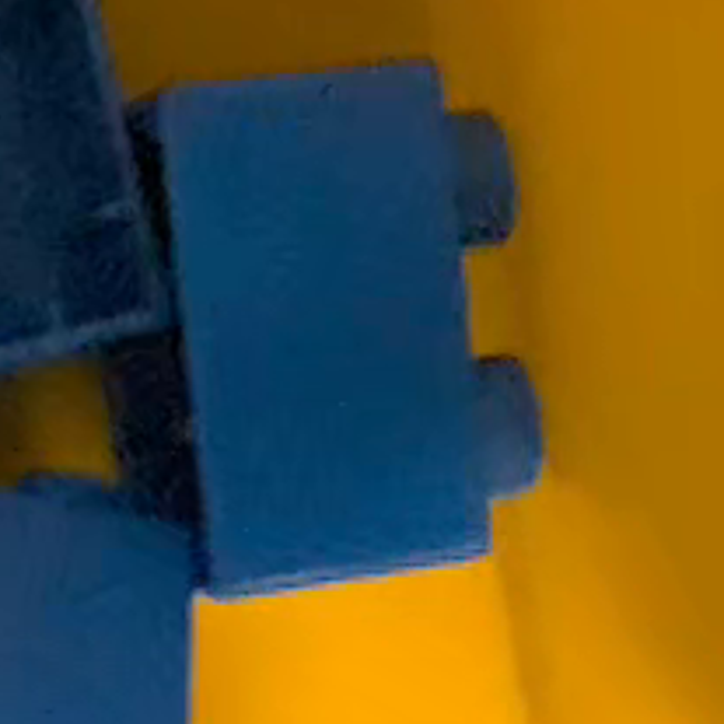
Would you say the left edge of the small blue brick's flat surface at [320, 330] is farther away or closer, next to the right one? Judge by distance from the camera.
closer
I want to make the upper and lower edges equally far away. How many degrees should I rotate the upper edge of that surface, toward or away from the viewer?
turn it toward the viewer by 5°
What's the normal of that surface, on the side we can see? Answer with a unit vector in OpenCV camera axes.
(0.20, -0.08, -0.98)
